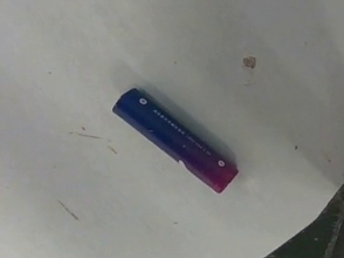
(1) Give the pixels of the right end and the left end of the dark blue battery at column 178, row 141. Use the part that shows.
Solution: column 230, row 182 and column 122, row 96
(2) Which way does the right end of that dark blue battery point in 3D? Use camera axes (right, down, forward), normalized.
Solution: [0.75, 0.65, -0.14]
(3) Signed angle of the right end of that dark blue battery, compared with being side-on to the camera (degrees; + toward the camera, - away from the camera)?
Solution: 7
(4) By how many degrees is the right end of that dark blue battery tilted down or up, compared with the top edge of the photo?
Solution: 38 degrees down
